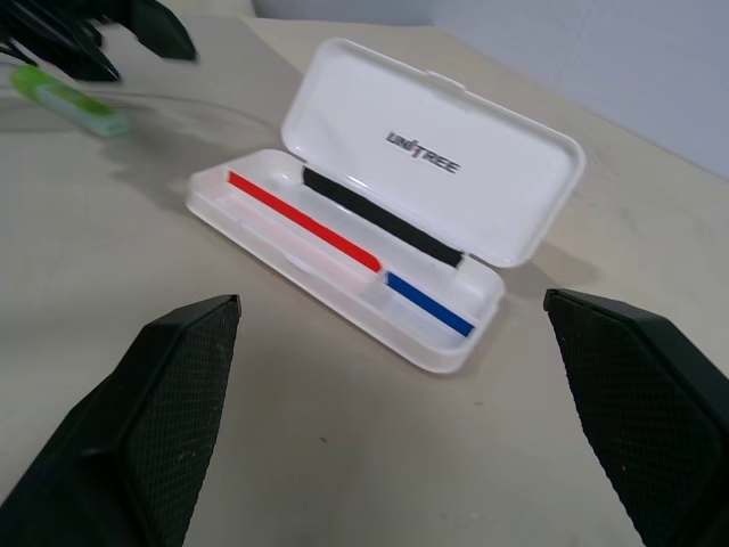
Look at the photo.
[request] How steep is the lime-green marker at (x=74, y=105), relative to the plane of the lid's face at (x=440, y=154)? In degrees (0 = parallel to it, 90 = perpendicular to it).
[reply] 7°.
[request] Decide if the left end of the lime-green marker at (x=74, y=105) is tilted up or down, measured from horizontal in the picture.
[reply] Up.
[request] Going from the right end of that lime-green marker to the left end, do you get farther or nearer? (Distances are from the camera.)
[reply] Farther.
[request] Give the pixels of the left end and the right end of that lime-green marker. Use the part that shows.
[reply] (x=12, y=73) and (x=127, y=132)
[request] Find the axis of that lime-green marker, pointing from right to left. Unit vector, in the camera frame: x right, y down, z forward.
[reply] x=-0.87, y=-0.46, z=0.19
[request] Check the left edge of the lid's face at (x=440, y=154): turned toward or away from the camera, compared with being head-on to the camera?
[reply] Away from the camera.
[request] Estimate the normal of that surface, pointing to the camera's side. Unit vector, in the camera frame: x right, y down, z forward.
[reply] x=-0.39, y=0.09, z=-0.92
